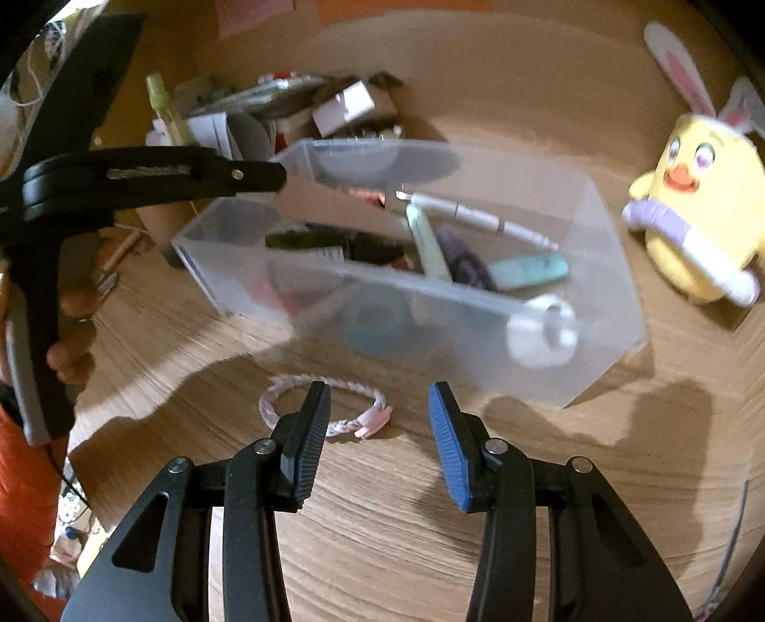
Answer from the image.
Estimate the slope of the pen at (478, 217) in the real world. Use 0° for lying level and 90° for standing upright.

9 degrees

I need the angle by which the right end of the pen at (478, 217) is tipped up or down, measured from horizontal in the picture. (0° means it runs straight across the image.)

down by 19 degrees

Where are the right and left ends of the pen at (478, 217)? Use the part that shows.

(558, 248) and (395, 193)

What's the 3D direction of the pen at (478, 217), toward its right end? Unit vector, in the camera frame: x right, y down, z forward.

[0.92, 0.33, -0.21]

